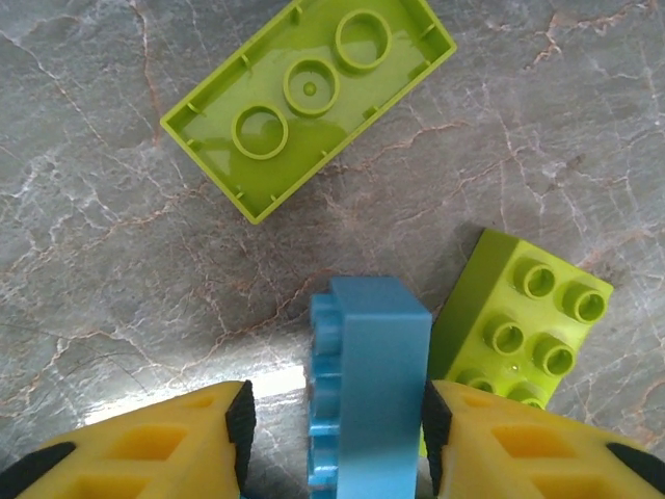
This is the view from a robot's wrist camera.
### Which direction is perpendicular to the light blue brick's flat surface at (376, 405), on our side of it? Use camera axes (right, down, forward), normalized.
[0.10, 0.18, -0.98]

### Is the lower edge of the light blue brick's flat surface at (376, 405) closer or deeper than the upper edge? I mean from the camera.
Deeper.

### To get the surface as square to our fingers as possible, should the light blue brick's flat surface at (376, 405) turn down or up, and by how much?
Turn it 16 degrees down.

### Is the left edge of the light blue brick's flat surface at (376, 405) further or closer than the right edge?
Closer.

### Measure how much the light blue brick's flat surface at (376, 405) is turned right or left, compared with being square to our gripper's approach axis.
7 degrees right.

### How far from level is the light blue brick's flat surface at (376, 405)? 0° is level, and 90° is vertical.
1 degree.

